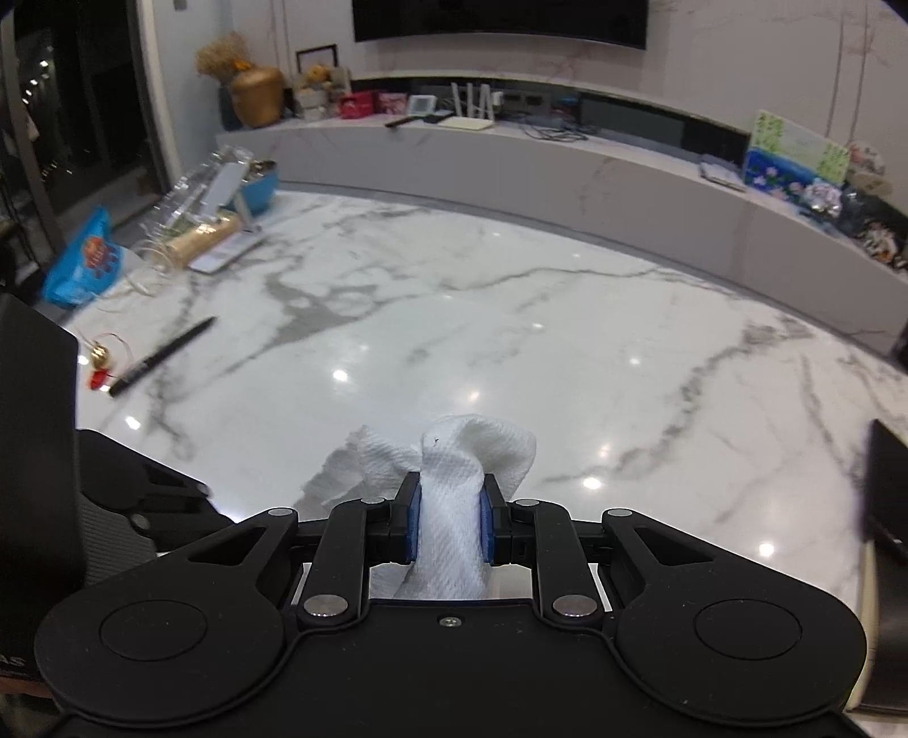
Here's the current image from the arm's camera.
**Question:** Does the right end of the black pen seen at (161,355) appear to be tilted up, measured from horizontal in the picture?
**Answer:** Yes.

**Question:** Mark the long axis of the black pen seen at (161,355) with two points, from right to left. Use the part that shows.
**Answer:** (216,318) and (108,393)

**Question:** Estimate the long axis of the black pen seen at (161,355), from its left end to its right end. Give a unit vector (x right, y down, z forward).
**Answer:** [0.61, -0.54, 0.58]

